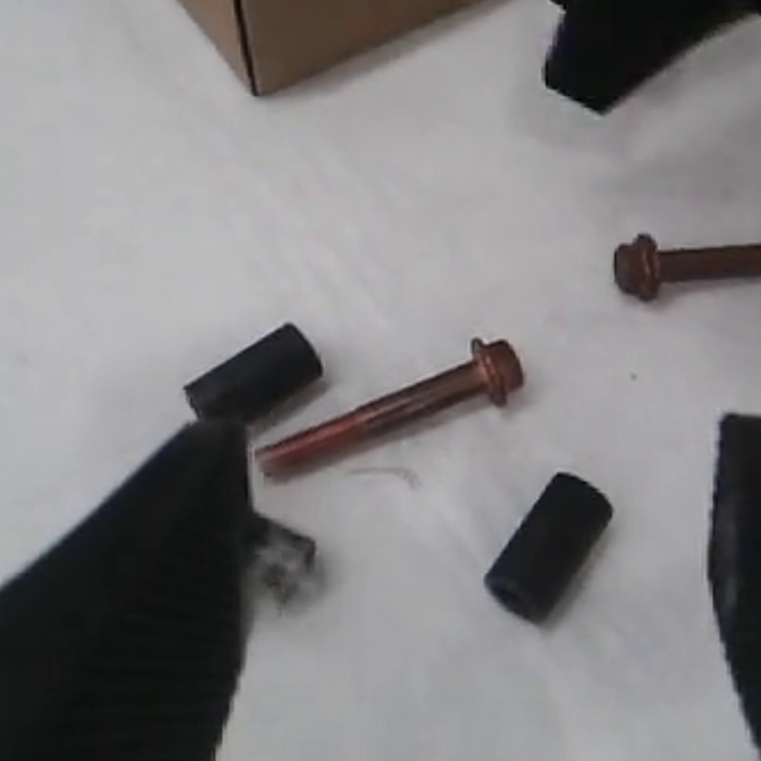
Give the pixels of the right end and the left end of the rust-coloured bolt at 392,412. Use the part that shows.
519,359 and 260,468
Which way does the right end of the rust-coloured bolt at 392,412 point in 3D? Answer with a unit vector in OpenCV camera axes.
(0.93, -0.37, 0.08)
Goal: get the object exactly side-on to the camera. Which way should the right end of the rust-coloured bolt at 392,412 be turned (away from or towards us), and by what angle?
turn it towards us by 4 deg
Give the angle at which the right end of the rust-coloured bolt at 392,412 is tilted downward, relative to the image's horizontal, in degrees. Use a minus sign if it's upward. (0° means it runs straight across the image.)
-23
